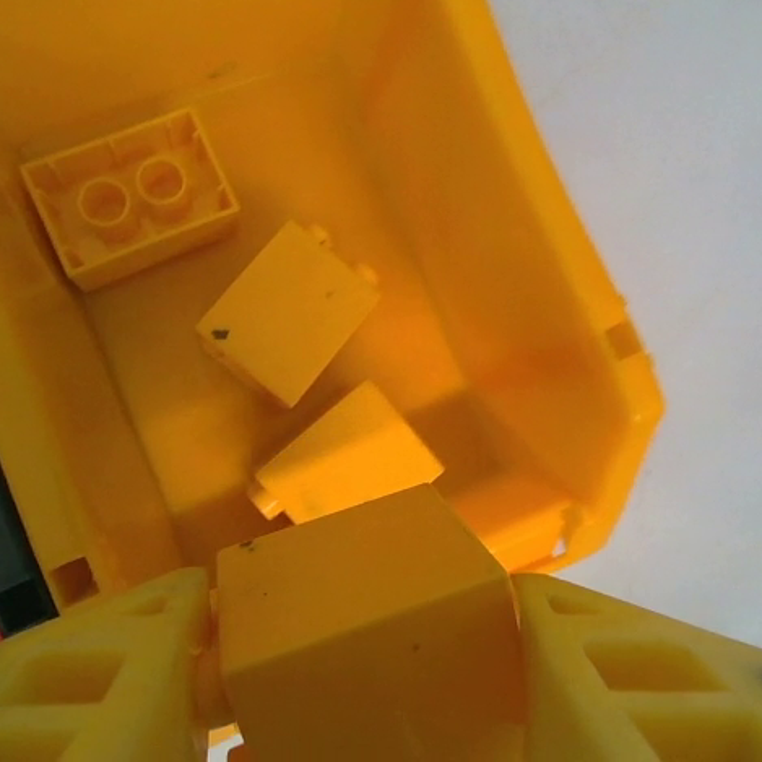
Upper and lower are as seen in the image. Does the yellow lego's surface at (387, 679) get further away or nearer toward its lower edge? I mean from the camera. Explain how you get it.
Normal (right, down, forward): (0.24, 0.23, -0.94)
Result: further away
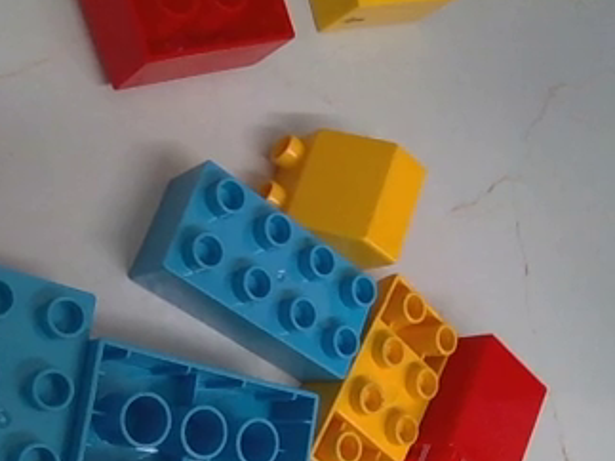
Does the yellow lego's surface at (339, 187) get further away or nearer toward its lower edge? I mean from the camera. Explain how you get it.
Normal (right, down, forward): (-0.08, -0.50, -0.86)
Result: nearer
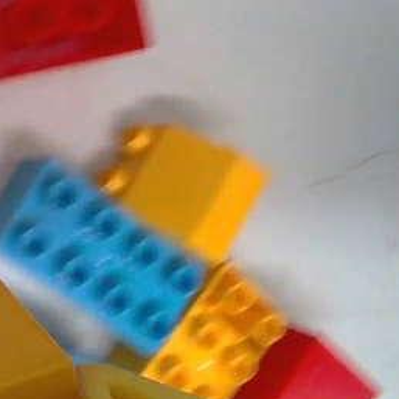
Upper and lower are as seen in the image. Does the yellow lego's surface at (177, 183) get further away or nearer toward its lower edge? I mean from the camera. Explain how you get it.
Normal (right, down, forward): (-0.08, -0.32, -0.94)
Result: nearer
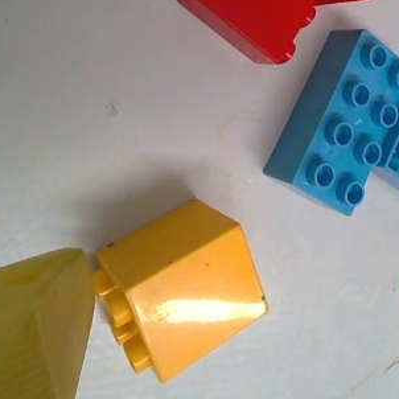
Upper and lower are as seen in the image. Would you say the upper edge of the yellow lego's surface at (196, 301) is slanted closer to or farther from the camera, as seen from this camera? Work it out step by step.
Normal (right, down, forward): (0.43, 0.23, -0.88)
Result: closer to the camera
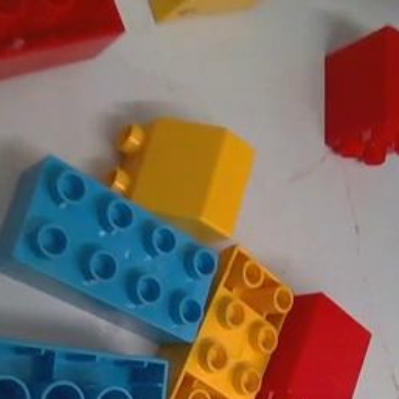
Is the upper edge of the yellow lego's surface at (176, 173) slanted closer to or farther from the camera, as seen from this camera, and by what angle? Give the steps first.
Normal (right, down, forward): (-0.14, -0.47, -0.87)
Result: farther from the camera by 30 degrees
